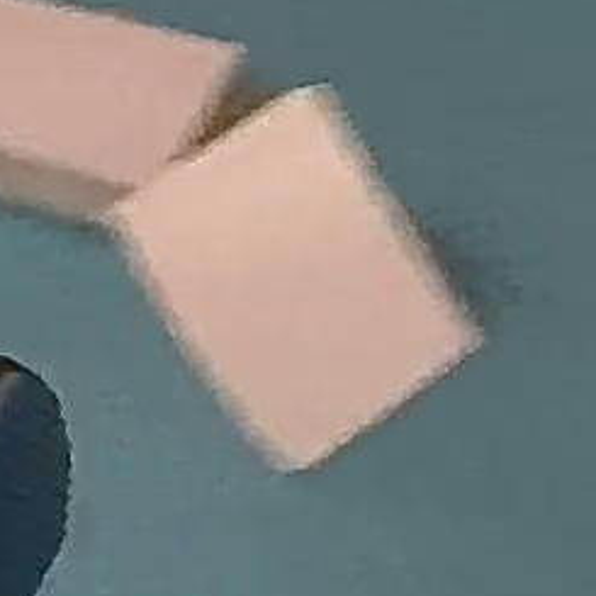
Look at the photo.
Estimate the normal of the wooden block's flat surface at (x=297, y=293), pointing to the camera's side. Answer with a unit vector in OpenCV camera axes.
(0.25, 0.03, -0.97)
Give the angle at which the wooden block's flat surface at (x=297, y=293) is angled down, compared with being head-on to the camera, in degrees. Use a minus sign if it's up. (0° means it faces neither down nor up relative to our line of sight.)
2
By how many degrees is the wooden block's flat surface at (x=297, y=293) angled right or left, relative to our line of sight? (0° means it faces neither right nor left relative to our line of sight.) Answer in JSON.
{"direction": "right", "degrees": 15}
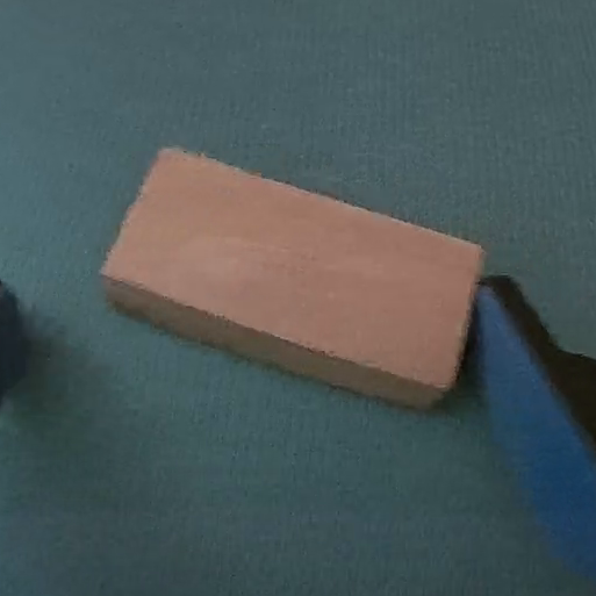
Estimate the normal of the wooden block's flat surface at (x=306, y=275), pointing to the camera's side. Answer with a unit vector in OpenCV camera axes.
(0.03, -0.32, -0.95)
